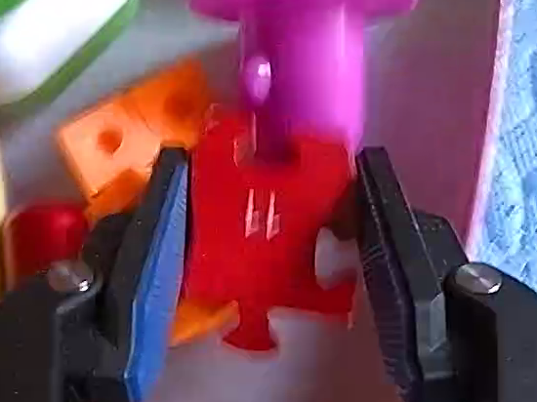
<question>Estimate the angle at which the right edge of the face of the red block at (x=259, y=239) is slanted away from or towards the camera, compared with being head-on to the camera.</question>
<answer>0 degrees</answer>
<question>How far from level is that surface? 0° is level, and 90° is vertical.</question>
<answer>12 degrees</answer>
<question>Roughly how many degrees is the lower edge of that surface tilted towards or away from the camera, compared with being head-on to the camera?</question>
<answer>towards the camera by 6 degrees</answer>
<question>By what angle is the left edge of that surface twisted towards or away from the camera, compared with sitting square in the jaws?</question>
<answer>towards the camera by 1 degree</answer>
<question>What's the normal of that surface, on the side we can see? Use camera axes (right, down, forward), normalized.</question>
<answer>[0.01, -0.17, -0.98]</answer>
